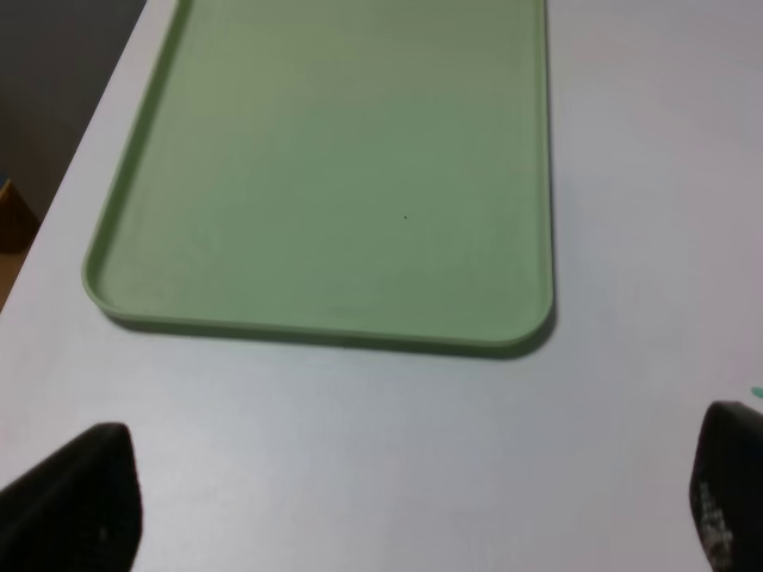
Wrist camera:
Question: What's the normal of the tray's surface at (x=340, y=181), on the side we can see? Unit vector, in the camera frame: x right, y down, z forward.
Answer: (0.00, -0.54, -0.84)

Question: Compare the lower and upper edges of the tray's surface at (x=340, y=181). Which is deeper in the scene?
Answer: upper

